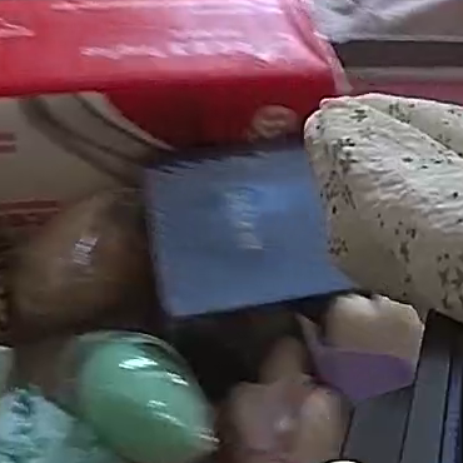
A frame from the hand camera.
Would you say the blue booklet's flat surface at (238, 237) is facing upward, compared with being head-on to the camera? yes
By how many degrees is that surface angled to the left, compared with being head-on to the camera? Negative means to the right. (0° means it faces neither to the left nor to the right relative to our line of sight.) -3
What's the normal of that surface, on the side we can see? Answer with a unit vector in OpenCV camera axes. x=0.03, y=-0.58, z=-0.82
